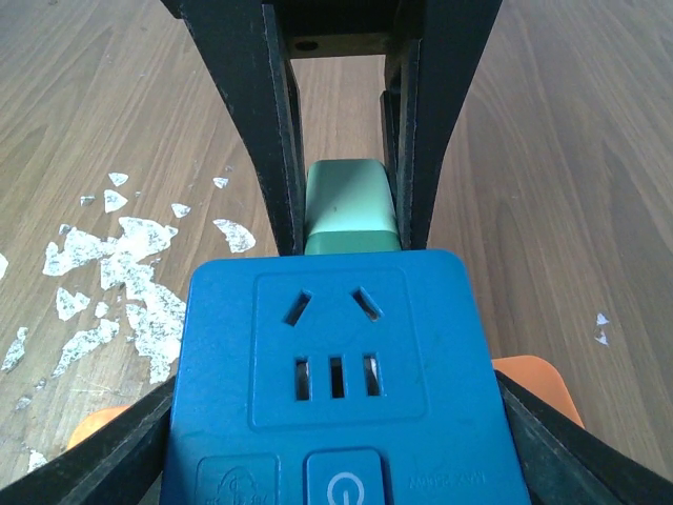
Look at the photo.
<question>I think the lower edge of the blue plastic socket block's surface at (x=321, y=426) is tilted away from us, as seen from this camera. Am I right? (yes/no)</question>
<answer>no</answer>
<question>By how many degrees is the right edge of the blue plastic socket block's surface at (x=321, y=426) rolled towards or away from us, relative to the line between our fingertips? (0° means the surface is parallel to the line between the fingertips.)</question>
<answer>2° away</answer>
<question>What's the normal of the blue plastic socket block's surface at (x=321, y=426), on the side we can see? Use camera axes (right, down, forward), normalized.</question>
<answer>(0.02, -0.56, -0.83)</answer>
